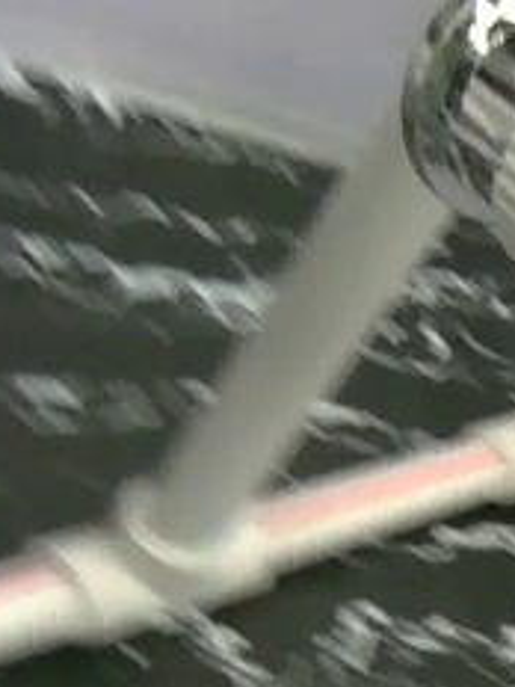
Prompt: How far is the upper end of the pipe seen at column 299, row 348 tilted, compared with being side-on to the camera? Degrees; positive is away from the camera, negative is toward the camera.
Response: -47

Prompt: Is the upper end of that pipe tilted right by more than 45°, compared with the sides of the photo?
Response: no

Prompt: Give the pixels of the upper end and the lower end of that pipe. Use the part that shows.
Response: column 434, row 142 and column 163, row 557

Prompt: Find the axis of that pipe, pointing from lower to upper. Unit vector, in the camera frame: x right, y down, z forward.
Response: (0.35, -0.59, -0.73)

